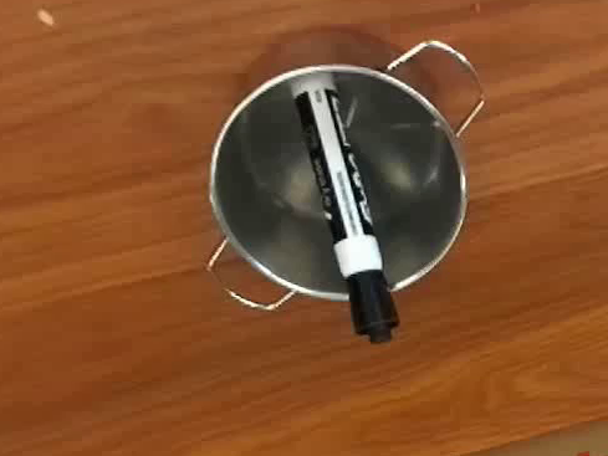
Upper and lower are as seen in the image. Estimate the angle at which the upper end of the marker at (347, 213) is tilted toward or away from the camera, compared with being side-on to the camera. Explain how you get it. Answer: Ends: upper (311, 74); lower (381, 342)
Axis, lower to upper (right, down, forward): (-0.20, -0.92, 0.33)
Result: 20 degrees away
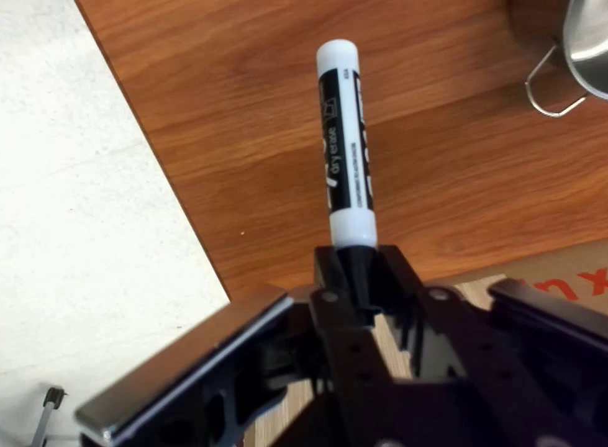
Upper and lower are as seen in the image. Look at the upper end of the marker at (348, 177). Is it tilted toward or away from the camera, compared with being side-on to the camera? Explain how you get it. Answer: Ends: upper (337, 39); lower (359, 308)
Axis, lower to upper (right, down, forward): (-0.05, -0.96, 0.28)
Result: away
